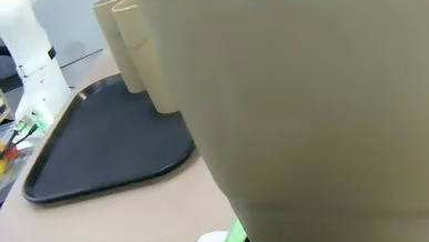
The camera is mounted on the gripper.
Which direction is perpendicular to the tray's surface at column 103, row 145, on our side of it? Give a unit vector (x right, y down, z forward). x=-0.31, y=-0.83, z=-0.47
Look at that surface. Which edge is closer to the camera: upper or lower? Lower
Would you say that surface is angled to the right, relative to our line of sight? Nope
